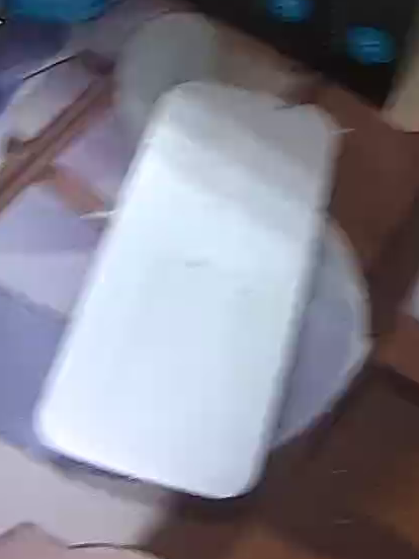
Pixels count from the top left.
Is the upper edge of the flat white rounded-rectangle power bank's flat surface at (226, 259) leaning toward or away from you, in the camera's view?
away

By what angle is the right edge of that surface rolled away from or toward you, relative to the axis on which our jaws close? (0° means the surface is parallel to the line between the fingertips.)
0°

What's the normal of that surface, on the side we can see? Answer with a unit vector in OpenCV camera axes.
x=0.02, y=-0.43, z=-0.90

